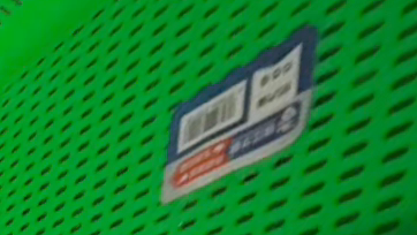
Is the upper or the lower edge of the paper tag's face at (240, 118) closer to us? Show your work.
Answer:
Normal (right, down, forward): x=-0.65, y=-0.34, z=-0.68
Result: The lower edge
